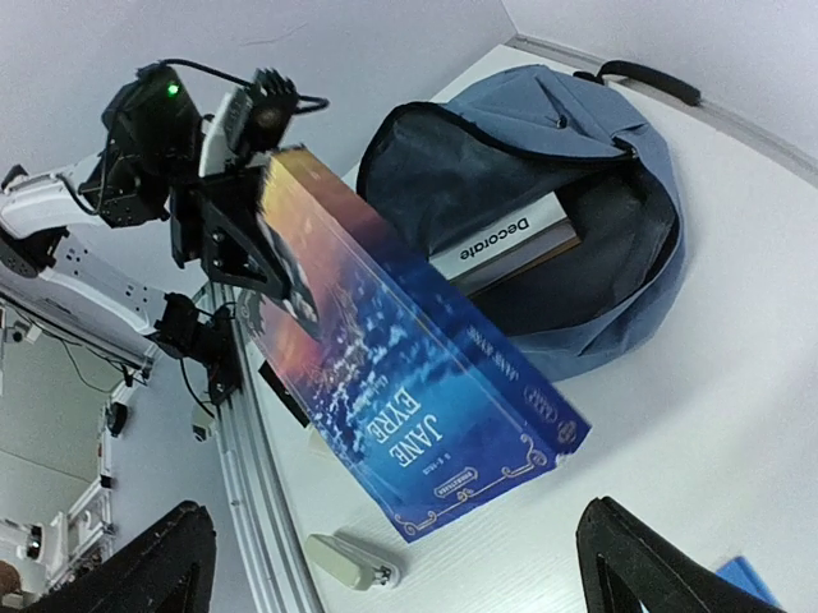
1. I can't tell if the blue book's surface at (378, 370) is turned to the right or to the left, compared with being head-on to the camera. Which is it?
To the left.
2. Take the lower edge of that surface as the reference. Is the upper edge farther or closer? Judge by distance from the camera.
Closer.
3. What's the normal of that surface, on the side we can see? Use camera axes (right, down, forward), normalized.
[-0.61, 0.31, -0.73]
